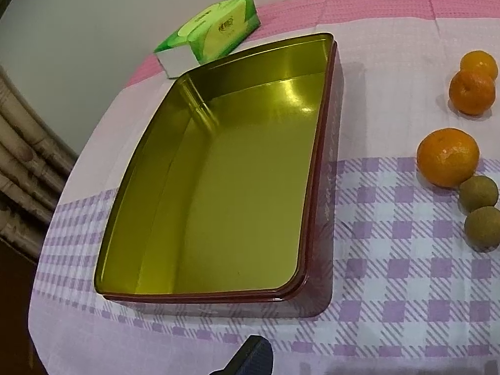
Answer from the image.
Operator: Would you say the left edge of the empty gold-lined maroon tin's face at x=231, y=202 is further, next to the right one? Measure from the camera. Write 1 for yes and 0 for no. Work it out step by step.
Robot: Normal (right, down, forward): (-0.43, -0.55, -0.71)
Result: 1
